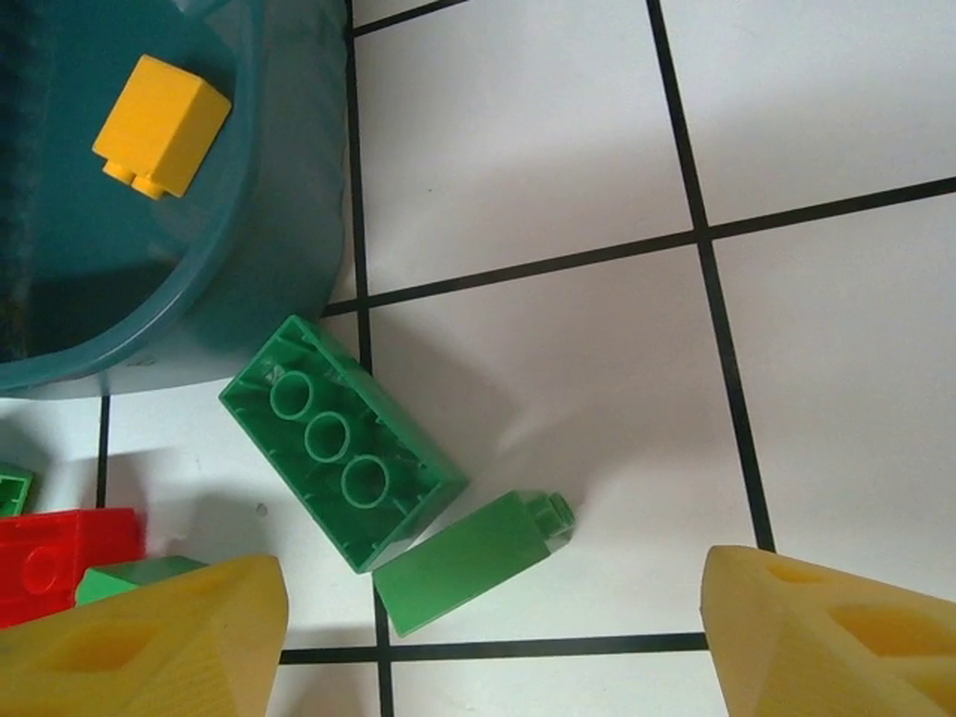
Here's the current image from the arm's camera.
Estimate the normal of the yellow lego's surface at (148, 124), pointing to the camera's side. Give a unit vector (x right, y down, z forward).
(-0.26, -0.13, -0.96)
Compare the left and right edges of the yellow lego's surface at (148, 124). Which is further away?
left
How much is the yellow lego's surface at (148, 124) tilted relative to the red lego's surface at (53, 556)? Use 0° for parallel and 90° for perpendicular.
3 degrees
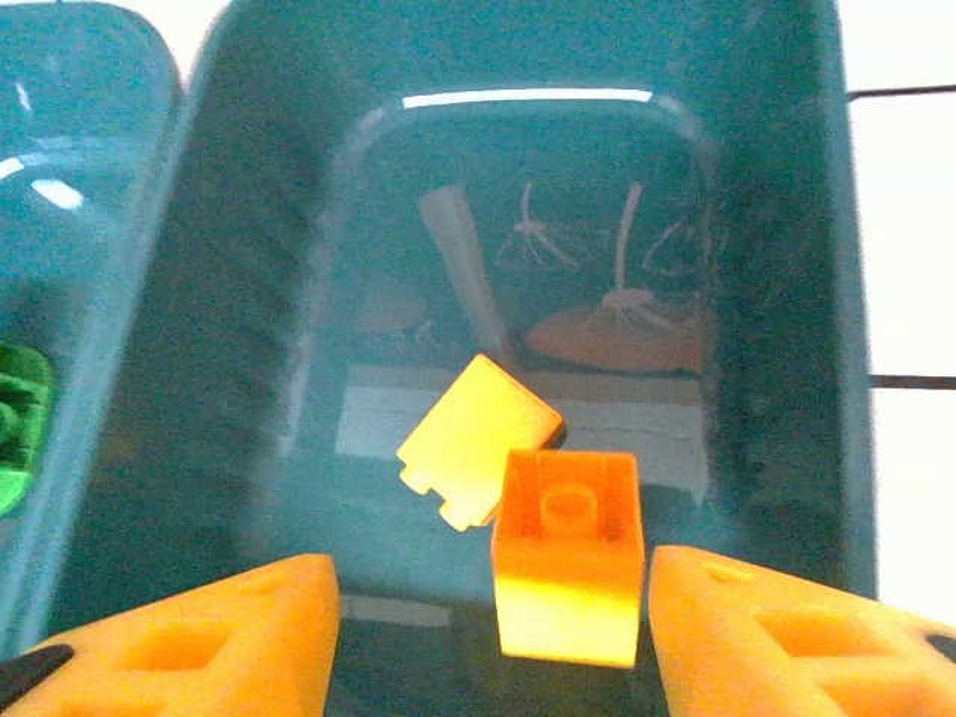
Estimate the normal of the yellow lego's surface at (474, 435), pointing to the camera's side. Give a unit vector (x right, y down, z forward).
(-0.20, -0.25, -0.95)
